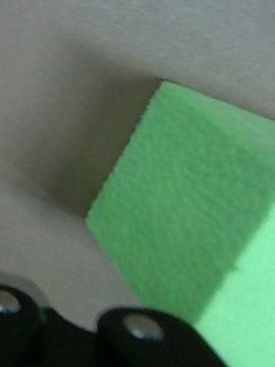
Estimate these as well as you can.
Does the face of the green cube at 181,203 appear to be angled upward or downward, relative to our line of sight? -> Upward.
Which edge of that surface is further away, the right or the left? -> The left edge.
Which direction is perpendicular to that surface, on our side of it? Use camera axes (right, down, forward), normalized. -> x=-0.80, y=-0.27, z=-0.54
